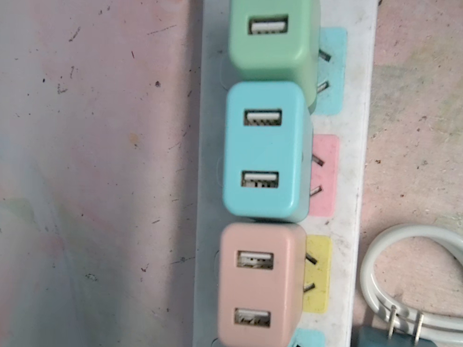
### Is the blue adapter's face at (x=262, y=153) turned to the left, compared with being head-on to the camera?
yep

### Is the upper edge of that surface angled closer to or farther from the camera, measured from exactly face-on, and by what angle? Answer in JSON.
{"direction": "farther", "degrees": 11}

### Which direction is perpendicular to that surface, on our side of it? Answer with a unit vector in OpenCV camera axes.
(-0.29, -0.13, -0.95)

